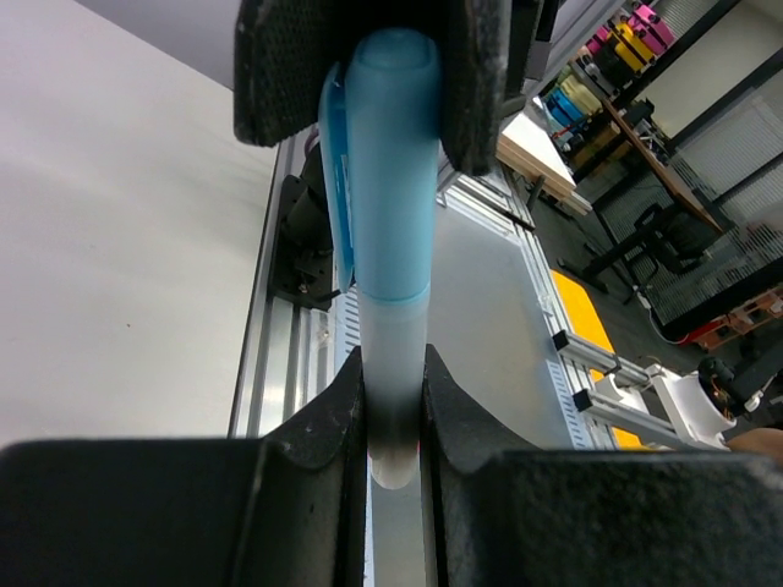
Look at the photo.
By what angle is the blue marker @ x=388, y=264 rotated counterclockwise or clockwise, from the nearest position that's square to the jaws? 1 degree counterclockwise.
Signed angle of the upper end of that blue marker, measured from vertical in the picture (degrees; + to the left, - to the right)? 3
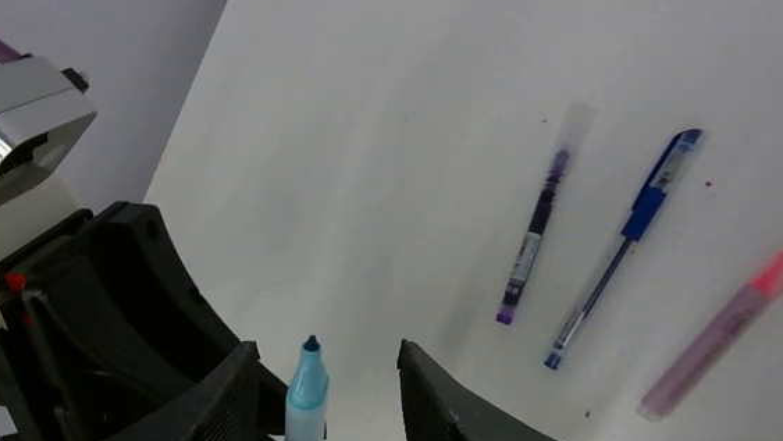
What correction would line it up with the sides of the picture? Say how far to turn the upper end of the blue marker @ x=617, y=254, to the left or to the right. Turn it 31 degrees to the left.
